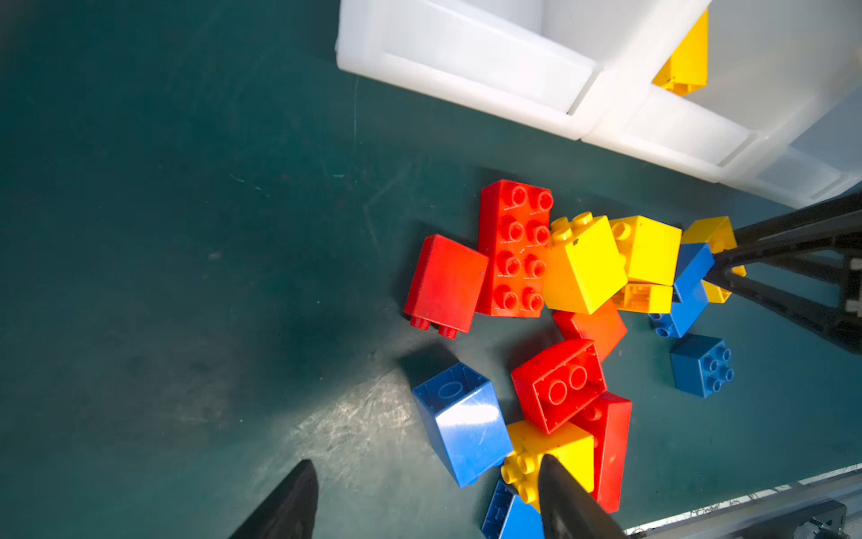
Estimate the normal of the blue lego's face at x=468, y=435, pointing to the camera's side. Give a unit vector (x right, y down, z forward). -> (0.36, 0.01, -0.93)
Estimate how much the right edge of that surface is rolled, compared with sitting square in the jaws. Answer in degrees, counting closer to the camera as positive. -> -20
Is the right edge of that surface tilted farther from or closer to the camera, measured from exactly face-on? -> farther
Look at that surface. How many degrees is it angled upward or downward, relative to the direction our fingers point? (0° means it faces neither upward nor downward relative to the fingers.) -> 23° up
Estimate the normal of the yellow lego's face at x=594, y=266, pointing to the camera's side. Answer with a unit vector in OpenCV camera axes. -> (0.35, 0.04, -0.93)
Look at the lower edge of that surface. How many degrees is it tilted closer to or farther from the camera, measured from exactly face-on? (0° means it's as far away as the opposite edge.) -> 4° farther
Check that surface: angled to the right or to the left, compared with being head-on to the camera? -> right
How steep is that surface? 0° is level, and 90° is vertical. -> 1°
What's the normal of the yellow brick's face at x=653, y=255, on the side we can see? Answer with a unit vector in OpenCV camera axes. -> (0.36, 0.01, -0.93)
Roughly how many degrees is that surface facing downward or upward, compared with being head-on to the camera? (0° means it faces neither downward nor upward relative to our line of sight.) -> 0°
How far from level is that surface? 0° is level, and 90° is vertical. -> 2°
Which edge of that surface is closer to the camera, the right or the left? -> left
